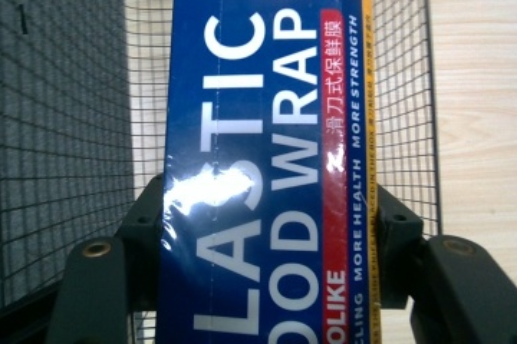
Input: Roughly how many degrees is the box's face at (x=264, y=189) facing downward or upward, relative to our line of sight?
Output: 3 degrees upward.
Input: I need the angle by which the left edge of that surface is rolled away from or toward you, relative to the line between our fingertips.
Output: 6 degrees away from me.
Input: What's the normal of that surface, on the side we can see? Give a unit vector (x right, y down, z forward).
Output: x=-0.01, y=-0.11, z=-0.99
